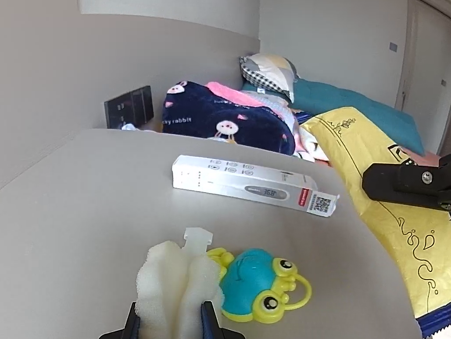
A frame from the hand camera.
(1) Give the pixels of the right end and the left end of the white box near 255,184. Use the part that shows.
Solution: 336,204 and 172,169
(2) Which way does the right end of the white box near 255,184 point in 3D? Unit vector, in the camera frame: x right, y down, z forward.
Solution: x=0.98, y=0.17, z=-0.07
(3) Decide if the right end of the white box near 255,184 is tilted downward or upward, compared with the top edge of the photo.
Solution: Down
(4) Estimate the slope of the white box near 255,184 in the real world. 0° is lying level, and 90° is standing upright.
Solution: 2 deg
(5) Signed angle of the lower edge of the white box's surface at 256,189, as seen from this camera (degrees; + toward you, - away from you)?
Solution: -26
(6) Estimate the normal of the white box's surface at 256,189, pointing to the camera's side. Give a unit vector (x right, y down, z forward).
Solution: x=-0.11, y=0.37, z=-0.92
